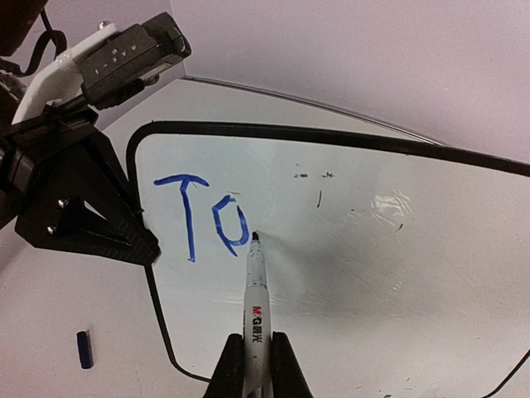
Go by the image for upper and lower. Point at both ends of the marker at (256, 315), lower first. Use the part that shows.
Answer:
(258, 397) and (255, 232)
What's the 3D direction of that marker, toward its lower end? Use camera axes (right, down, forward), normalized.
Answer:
x=0.04, y=0.51, z=-0.86
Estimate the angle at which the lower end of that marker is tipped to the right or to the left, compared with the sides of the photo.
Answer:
1 degree to the right.
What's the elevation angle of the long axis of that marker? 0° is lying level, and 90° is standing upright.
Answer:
17 degrees.
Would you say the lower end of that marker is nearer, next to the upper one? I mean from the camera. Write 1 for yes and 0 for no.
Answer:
1
